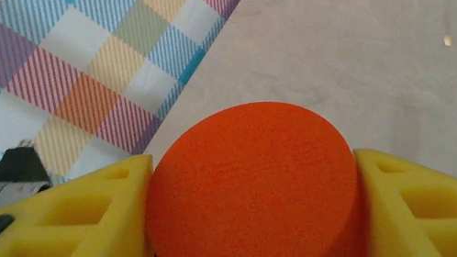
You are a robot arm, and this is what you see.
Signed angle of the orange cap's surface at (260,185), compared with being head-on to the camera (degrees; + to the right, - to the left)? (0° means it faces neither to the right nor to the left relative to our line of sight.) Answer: -8
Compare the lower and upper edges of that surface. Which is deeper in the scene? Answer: Upper
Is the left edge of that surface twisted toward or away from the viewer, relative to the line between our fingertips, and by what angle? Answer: Away by 7 degrees
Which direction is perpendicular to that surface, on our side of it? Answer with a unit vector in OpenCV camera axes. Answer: [-0.17, -0.64, -0.75]
